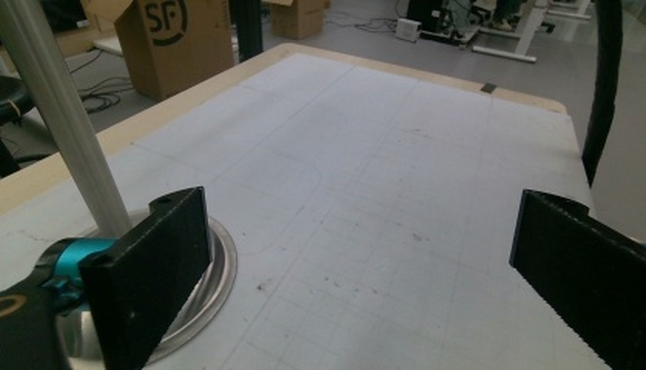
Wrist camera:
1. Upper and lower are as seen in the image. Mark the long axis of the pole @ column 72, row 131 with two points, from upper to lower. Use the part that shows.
column 9, row 0 and column 120, row 235
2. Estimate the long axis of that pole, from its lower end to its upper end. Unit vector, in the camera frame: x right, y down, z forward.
x=0.06, y=-0.78, z=-0.62
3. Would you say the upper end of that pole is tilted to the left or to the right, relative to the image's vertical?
to the left
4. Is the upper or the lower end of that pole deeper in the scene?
the lower end
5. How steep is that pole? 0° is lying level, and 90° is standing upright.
89 degrees
